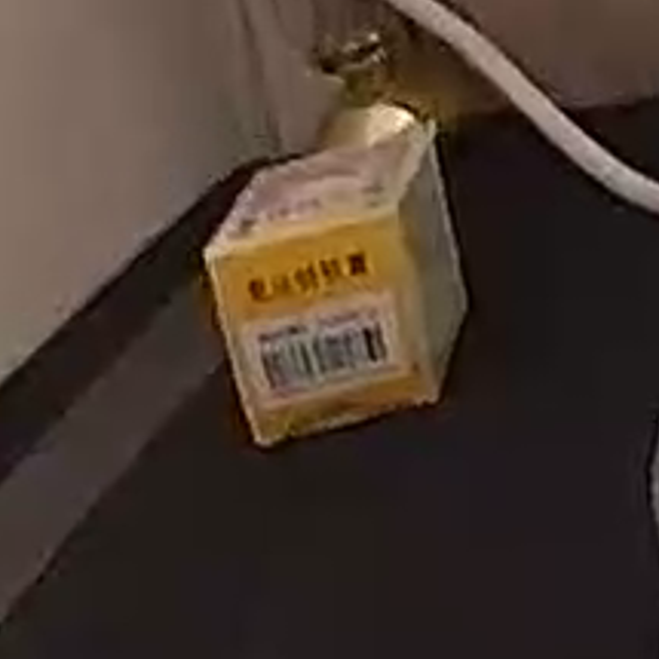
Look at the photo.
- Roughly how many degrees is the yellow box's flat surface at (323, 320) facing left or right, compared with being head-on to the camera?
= left by 13 deg
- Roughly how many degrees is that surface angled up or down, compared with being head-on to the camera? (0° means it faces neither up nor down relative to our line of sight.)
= down by 22 deg
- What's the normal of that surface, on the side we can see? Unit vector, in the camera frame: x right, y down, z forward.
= [-0.21, 0.37, -0.90]
